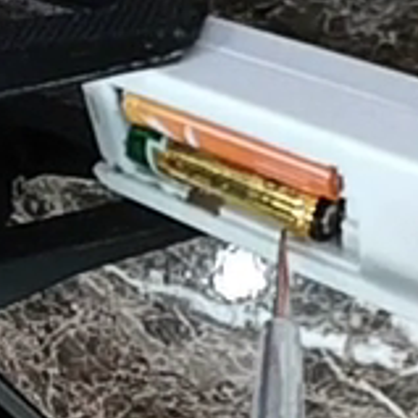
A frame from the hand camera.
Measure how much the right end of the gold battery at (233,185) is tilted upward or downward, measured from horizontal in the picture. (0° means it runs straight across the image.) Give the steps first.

Ends: right (340,229); left (126,141)
Result: down by 23 deg

